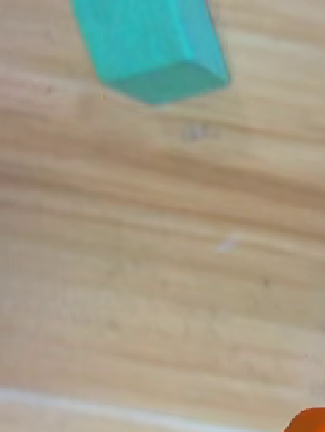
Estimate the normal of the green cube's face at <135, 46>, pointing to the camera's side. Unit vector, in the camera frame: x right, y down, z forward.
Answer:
x=-0.46, y=-0.04, z=-0.89
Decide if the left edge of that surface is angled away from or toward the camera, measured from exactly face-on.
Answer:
away from the camera
